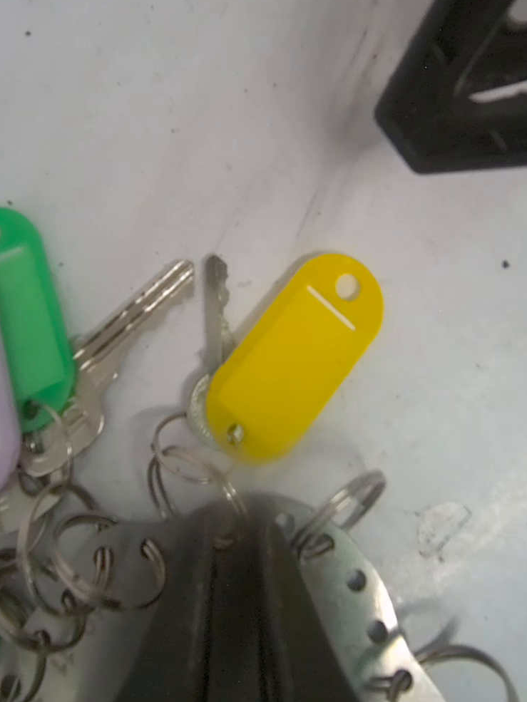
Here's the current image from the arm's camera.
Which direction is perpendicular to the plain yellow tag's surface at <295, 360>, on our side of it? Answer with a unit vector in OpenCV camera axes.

[0.05, -0.05, -1.00]

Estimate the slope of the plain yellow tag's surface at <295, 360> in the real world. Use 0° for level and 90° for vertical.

1°

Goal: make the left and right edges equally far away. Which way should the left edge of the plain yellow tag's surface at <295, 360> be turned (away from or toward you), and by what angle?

turn it away from me by 7°

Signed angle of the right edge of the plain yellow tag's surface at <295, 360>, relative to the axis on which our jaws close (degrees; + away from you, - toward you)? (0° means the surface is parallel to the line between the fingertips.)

-1

